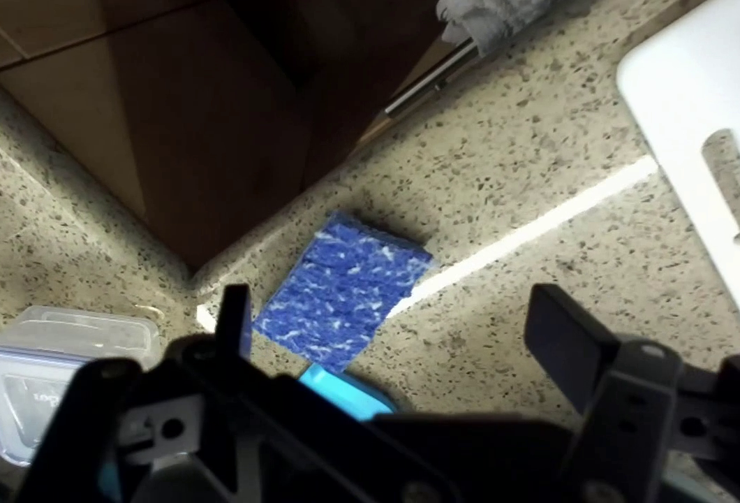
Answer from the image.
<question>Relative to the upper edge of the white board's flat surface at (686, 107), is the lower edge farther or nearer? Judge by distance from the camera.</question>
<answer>Farther.</answer>
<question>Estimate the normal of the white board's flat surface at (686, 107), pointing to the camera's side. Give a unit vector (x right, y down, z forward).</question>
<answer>[0.01, 0.50, -0.87]</answer>
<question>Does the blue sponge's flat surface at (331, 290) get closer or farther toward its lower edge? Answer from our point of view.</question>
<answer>Farther.</answer>
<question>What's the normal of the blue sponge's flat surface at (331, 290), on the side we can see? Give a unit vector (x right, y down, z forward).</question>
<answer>[0.02, 0.58, -0.81]</answer>
